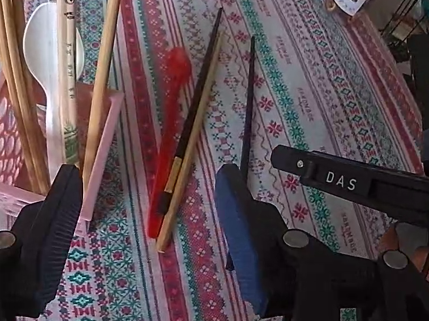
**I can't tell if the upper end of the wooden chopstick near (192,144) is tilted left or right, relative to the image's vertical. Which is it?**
Right.

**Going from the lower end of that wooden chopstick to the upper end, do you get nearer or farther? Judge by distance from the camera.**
Farther.

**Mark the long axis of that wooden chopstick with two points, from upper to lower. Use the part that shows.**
(221,34) and (160,252)

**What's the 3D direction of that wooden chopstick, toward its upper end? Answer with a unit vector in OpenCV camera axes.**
[0.20, -0.87, 0.44]

